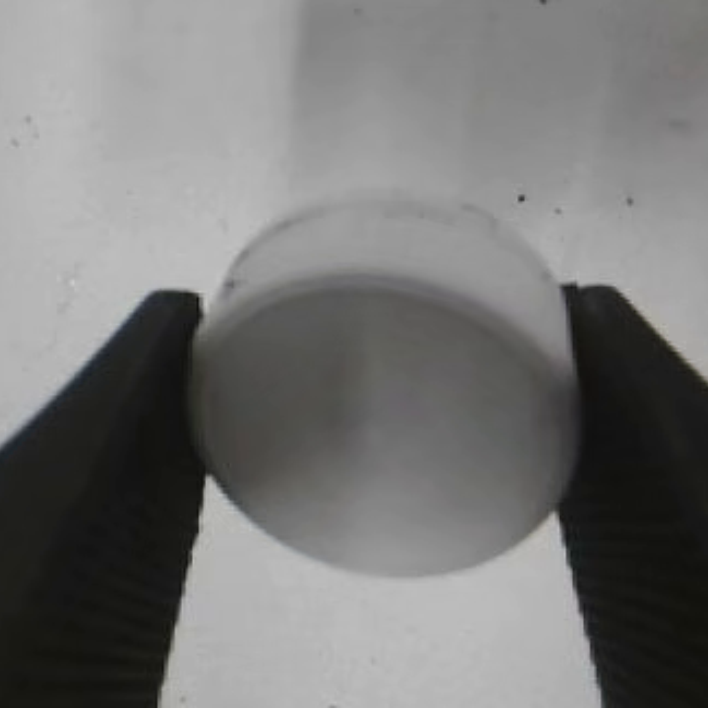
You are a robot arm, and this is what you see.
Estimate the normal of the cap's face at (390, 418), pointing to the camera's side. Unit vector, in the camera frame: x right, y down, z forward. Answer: (-0.13, 0.50, -0.85)
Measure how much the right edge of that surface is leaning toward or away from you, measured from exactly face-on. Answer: 7° toward me
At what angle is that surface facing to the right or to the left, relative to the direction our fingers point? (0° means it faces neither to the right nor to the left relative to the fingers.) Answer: 7° to the left
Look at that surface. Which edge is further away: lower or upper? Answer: the lower edge
